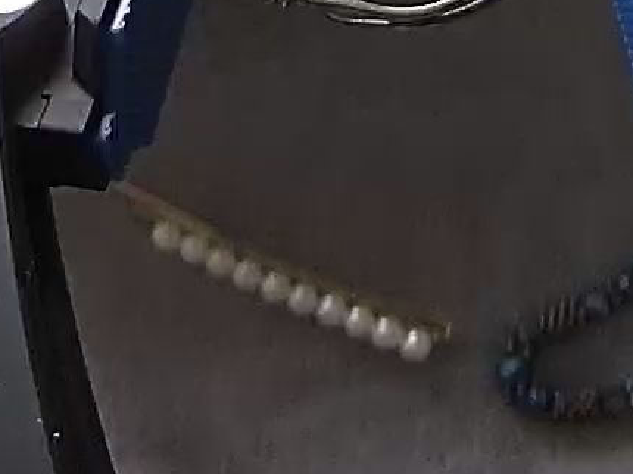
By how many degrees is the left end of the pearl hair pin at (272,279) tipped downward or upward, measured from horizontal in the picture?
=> upward by 25 degrees
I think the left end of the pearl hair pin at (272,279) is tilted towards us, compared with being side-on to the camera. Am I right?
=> no
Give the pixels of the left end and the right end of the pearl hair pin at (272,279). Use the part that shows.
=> (108,192) and (443,350)
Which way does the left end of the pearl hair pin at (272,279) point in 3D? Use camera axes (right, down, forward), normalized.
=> x=-0.89, y=-0.43, z=0.12
